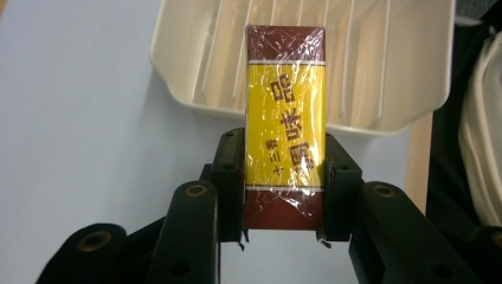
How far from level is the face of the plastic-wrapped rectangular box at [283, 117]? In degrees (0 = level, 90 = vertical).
11 deg

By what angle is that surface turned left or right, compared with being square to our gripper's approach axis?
left by 3 deg

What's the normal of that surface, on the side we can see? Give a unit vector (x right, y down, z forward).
[-0.04, 0.01, -1.00]

